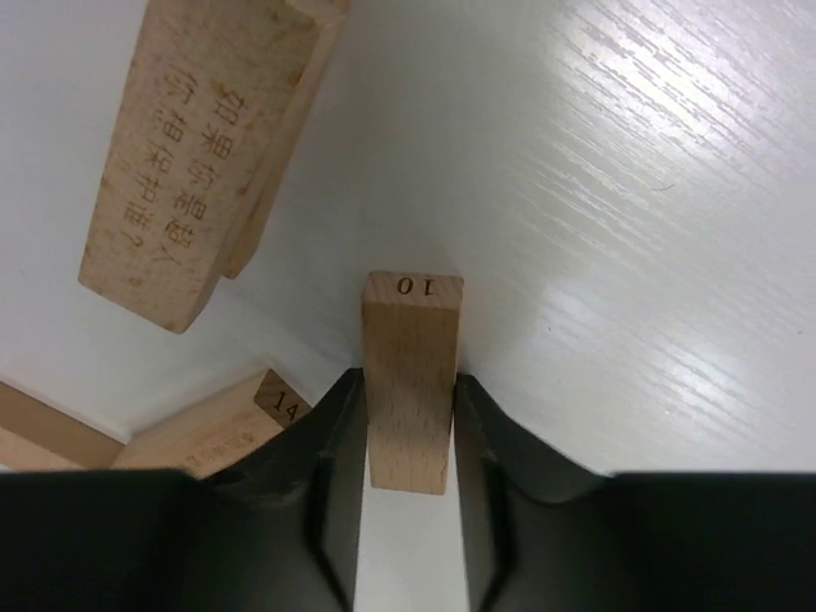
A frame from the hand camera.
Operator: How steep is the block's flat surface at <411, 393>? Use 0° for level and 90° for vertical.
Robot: 2 deg.
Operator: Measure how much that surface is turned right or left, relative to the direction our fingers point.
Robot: Left by 7 deg.
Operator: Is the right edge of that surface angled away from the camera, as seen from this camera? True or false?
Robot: False.
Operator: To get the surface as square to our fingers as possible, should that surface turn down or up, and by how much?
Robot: Turn it down by 15 deg.
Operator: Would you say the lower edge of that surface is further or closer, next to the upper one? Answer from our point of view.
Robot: Further.
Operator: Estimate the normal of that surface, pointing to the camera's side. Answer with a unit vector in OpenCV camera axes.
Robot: (-0.12, 0.55, -0.83)
